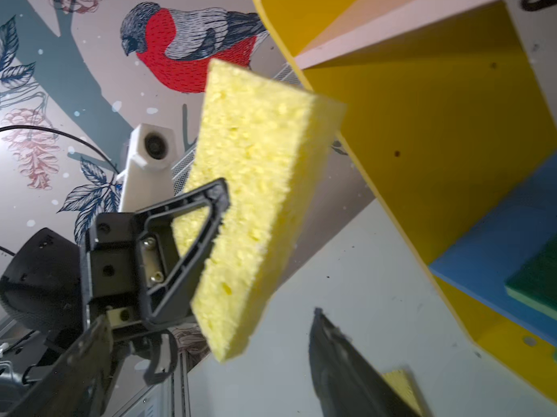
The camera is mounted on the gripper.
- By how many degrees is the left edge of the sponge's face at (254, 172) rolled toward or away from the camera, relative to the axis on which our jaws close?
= away by 61°
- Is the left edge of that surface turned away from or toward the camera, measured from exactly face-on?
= away
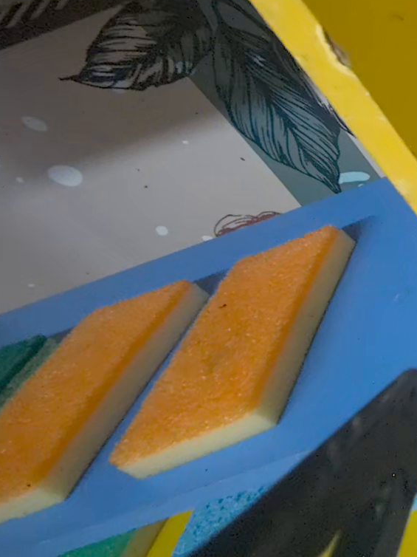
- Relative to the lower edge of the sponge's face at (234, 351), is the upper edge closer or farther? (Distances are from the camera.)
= farther
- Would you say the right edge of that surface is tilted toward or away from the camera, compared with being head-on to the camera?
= toward
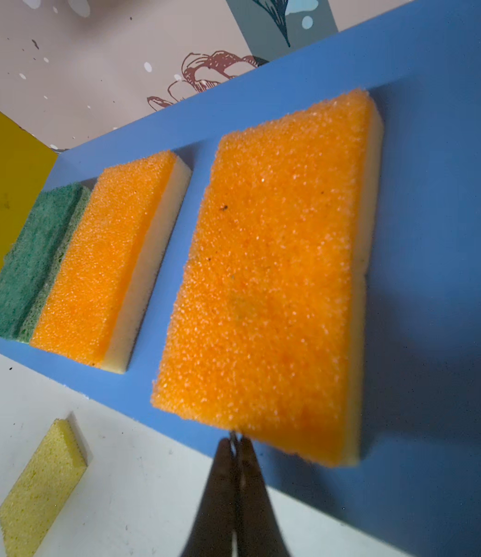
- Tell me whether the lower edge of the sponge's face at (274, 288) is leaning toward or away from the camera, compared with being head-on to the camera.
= toward
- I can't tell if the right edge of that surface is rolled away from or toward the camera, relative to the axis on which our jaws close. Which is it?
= toward
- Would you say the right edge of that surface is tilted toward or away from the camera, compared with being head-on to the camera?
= toward
